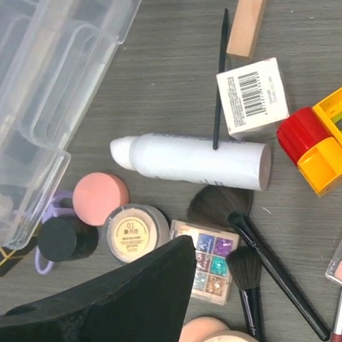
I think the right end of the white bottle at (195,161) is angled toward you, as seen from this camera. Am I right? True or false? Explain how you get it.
Ends: right (270,172); left (110,149)
Axis, left to right (right, down, forward): [0.87, 0.12, -0.48]
Result: True.
